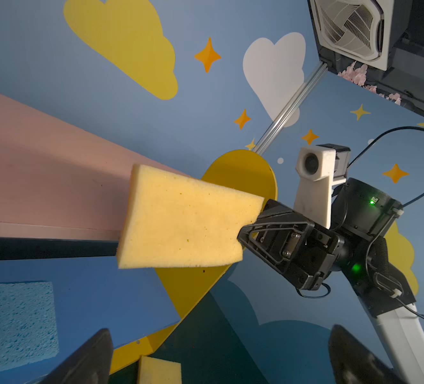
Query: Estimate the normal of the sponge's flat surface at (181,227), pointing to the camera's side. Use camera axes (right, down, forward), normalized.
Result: [0.53, 0.20, -0.82]
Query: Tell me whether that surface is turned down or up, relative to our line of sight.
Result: down
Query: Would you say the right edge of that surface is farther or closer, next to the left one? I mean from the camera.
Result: farther
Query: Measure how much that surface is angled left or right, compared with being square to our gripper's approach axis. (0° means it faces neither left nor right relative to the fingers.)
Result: right by 34 degrees
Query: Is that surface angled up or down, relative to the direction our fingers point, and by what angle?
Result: up by 8 degrees
